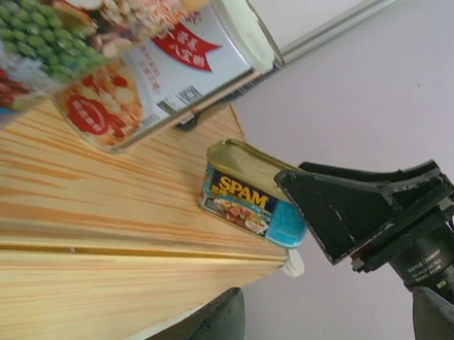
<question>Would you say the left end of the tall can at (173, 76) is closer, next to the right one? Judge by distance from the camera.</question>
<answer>no</answer>
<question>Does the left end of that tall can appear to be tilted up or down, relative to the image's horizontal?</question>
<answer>down</answer>
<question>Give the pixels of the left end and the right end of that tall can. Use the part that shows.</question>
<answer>(75, 130) and (266, 24)</answer>
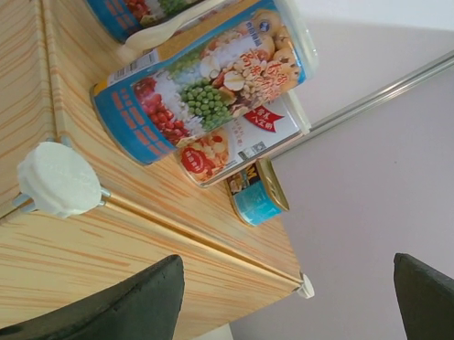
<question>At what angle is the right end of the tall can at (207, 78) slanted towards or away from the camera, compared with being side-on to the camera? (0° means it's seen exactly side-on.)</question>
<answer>towards by 7 degrees</answer>
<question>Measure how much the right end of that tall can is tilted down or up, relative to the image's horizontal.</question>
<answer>up by 26 degrees</answer>
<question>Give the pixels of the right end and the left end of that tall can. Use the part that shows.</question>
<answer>(307, 30) and (106, 129)</answer>
